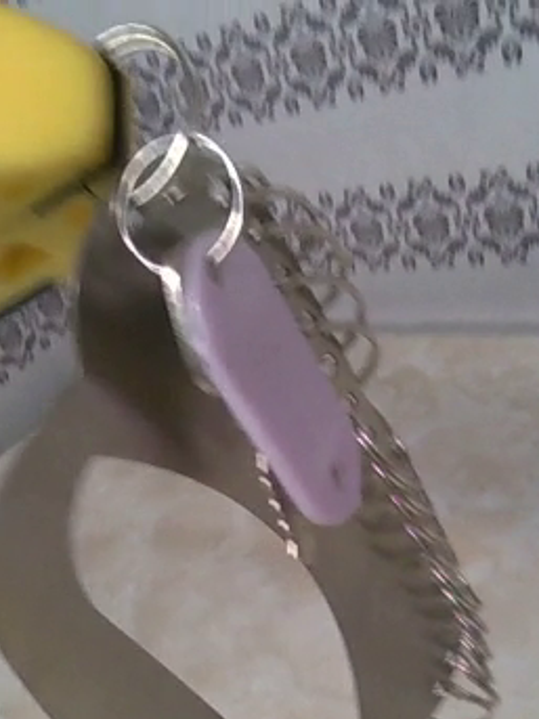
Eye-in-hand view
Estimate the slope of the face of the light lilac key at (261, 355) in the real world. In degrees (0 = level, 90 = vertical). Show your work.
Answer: Normal (right, down, forward): (0.65, -0.29, -0.70)
Up: (-0.38, -0.82, -0.43)
Result: 73 degrees.
